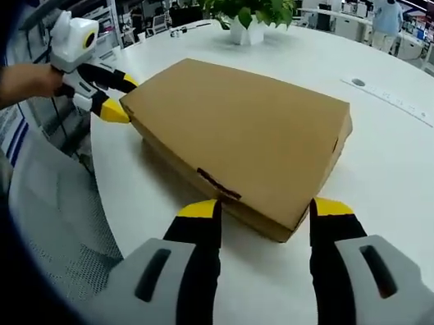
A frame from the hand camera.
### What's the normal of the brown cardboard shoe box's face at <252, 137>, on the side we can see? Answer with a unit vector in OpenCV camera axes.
(-0.22, -0.56, -0.80)

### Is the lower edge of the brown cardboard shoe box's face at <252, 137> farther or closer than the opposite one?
Closer.

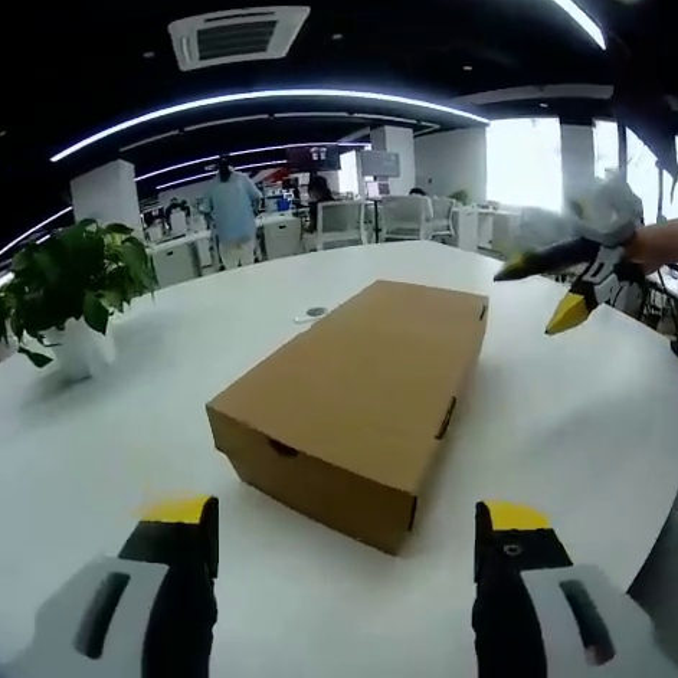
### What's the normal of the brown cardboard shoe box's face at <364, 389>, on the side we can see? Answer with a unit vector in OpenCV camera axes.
(-0.07, -0.88, -0.47)

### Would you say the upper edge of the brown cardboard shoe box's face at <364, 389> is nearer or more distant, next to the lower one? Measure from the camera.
More distant.

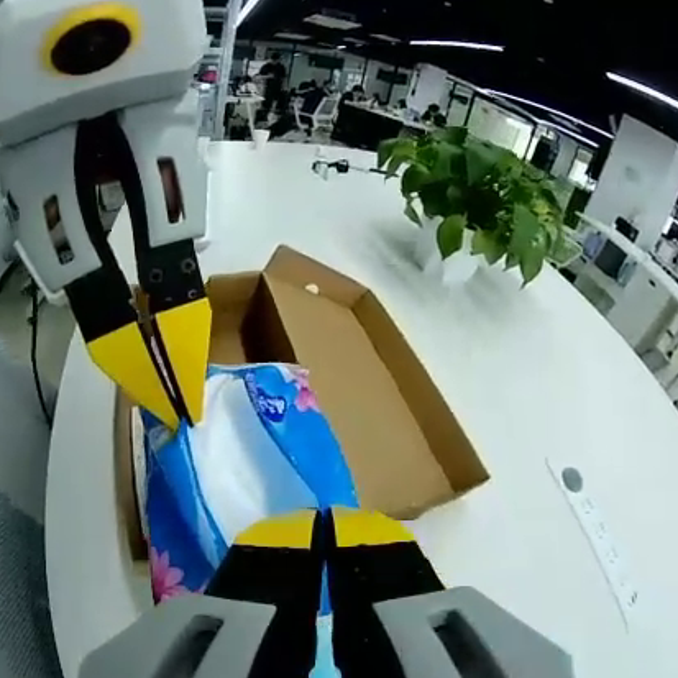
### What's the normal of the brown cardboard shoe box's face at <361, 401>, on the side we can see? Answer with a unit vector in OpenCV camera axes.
(0.62, -0.68, -0.38)

